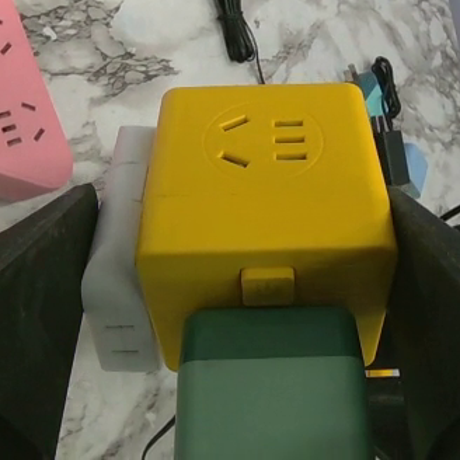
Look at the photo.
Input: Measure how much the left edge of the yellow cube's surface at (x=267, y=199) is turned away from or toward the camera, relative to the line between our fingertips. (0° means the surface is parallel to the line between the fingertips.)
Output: 1 deg away from the camera
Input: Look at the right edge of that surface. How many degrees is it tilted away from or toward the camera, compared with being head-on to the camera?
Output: 1 deg toward the camera
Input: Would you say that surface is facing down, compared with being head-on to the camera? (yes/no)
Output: no
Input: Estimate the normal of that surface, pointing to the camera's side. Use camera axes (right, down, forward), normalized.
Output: (-0.06, -0.61, -0.79)
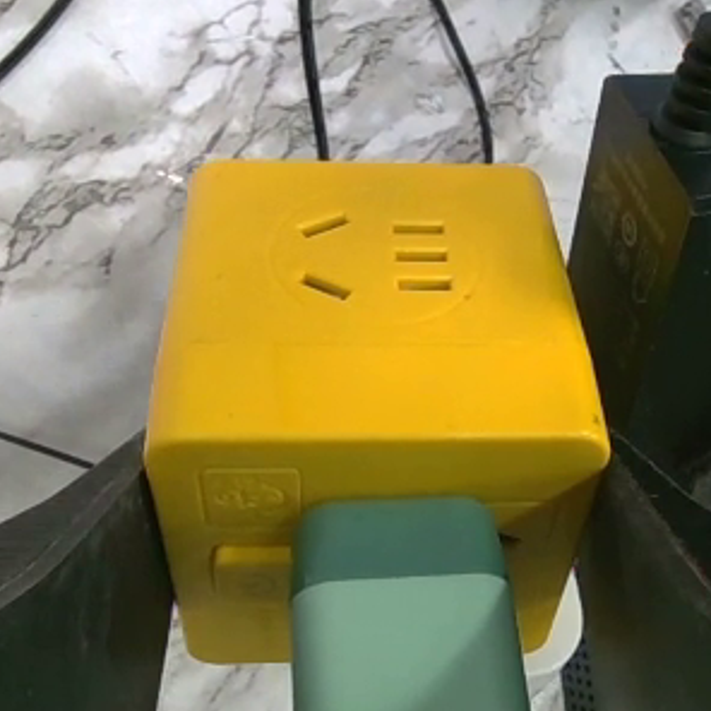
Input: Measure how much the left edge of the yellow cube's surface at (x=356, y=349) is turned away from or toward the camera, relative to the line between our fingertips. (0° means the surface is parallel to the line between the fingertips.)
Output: 5 deg toward the camera
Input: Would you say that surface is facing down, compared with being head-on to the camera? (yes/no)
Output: no
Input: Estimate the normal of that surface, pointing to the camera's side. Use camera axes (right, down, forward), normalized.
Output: (0.03, -0.66, -0.75)
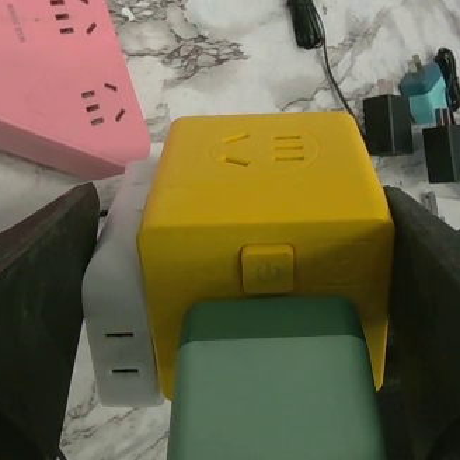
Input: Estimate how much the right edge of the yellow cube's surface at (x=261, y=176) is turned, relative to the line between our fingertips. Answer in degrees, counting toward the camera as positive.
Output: 0
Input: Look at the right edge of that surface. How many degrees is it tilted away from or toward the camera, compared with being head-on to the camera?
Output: 0 deg
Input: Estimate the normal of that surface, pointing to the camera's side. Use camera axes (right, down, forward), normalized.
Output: (-0.04, -0.75, -0.66)
